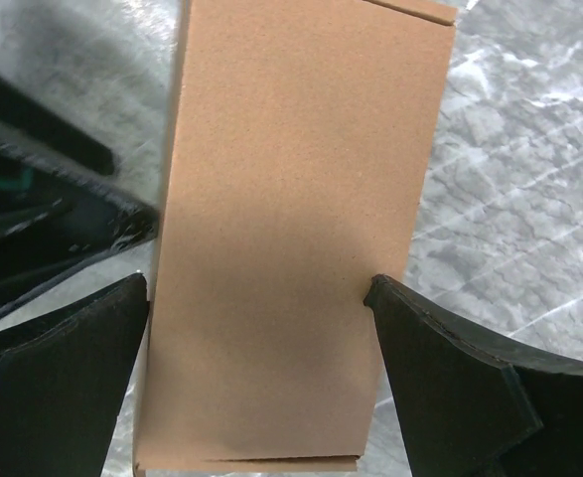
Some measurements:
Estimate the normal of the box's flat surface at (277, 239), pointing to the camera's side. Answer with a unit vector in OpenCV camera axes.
[0.28, 0.20, -0.94]
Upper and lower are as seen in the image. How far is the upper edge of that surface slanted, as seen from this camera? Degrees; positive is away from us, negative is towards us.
-12
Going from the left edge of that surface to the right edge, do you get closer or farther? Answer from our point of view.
farther
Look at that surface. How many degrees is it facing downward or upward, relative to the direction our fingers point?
up by 39 deg
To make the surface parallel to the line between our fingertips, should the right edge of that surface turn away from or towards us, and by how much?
turn it towards us by 14 deg
